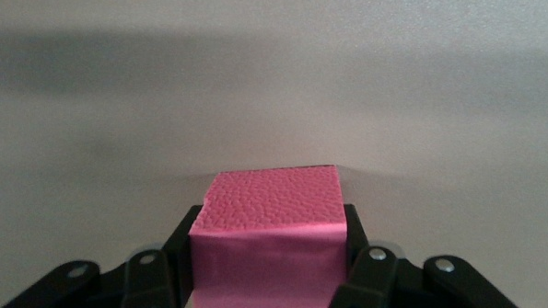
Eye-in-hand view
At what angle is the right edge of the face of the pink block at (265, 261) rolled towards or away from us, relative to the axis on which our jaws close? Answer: Away by 1 deg
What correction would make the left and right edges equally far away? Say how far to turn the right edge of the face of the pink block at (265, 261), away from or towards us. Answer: Turn it away from us by 3 deg
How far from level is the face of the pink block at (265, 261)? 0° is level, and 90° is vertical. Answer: 3 deg
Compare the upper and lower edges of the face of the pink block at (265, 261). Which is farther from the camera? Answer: Lower
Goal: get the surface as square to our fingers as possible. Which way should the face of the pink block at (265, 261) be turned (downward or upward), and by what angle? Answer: Turn it up by 2 deg
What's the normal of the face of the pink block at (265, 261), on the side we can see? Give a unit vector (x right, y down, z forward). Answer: (-0.03, 0.33, -0.94)
